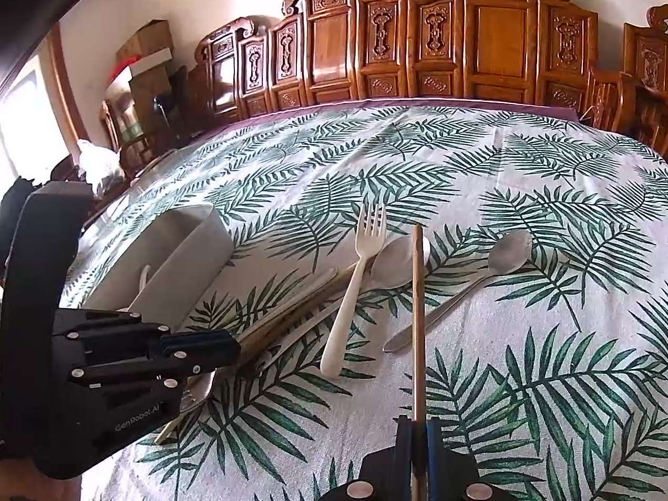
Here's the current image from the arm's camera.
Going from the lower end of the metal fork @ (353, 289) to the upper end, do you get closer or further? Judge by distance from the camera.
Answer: further
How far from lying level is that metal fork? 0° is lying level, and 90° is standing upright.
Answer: 3°
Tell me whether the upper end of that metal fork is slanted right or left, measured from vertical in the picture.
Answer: right
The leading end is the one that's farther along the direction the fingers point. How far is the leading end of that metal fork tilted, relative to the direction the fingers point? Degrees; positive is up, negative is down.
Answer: 39
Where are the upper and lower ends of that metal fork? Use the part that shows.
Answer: (381, 203) and (328, 377)
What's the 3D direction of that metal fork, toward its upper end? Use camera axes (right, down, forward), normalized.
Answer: [0.25, -0.60, 0.76]
